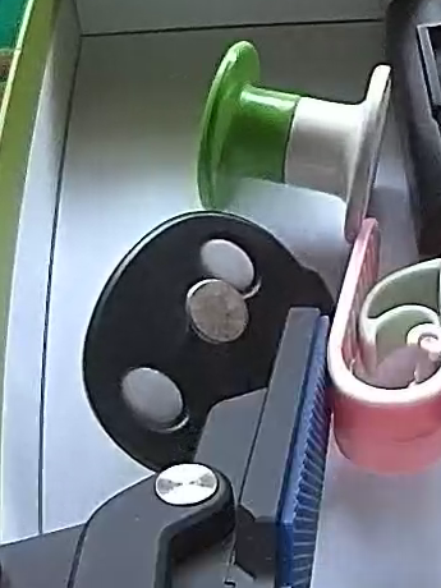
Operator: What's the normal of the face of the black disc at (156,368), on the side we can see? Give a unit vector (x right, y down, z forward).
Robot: (0.06, -0.07, -1.00)
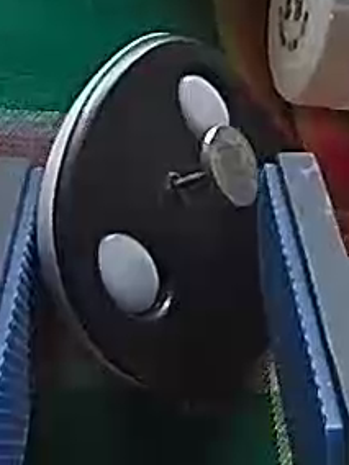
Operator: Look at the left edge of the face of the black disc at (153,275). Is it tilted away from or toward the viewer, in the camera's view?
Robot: Toward
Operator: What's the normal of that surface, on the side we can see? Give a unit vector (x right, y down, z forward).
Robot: (0.59, 0.00, -0.81)
